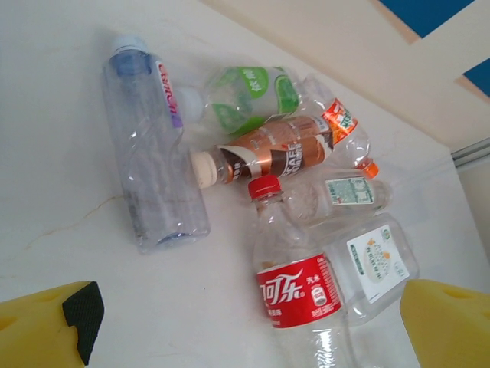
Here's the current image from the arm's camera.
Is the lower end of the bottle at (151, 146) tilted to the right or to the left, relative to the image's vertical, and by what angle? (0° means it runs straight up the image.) right by 13 deg
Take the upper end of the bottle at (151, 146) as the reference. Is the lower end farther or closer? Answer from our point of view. closer
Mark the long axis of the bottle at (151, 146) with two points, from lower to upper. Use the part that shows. (175, 246) and (126, 35)
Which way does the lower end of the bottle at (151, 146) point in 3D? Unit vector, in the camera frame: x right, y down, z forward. (0.28, 0.94, -0.19)
